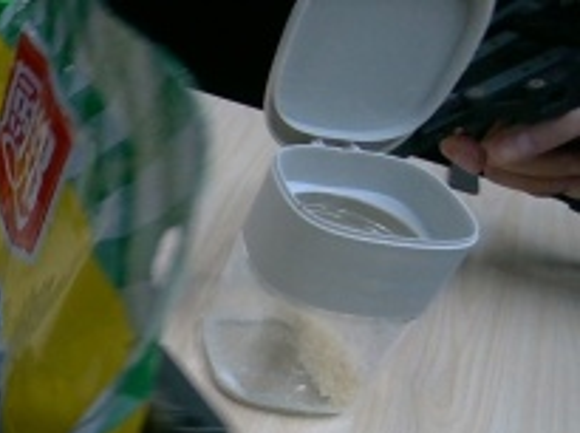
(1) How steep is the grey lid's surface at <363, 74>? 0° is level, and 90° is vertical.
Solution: 89 deg.
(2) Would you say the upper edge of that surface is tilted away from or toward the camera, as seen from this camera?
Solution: Toward the camera.
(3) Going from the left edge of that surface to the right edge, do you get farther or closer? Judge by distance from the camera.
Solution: Farther.
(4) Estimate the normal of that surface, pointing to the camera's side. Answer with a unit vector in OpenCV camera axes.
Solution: (0.20, 0.51, -0.84)
